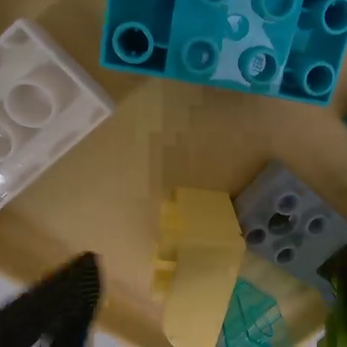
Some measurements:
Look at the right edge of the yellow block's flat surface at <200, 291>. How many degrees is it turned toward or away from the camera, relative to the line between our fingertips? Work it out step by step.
Normal (right, down, forward): [-0.01, 0.42, -0.91]
Line between the fingertips: [0.99, 0.00, -0.15]
Result: away from the camera by 8°
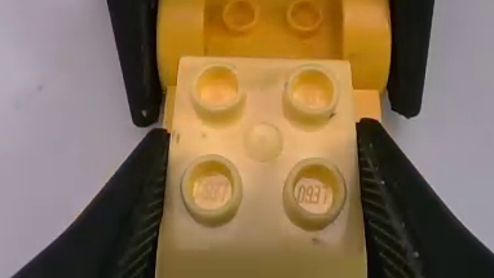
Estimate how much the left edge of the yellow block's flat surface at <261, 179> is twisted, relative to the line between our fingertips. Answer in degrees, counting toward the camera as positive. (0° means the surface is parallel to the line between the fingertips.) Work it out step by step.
Normal (right, down, forward): [-0.03, -0.20, -0.98]
Line between the fingertips: [1.00, 0.00, -0.01]
Result: -1
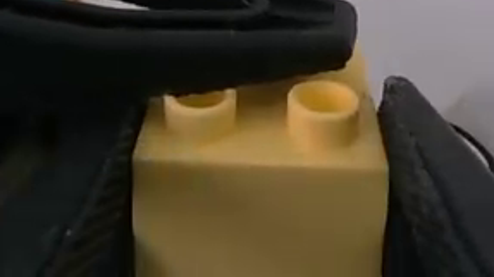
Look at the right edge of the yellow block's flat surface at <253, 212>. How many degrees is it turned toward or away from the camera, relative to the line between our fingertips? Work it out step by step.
Normal (right, down, forward): [0.00, 0.54, -0.84]
Line between the fingertips: [1.00, 0.00, -0.02]
Result: away from the camera by 1°
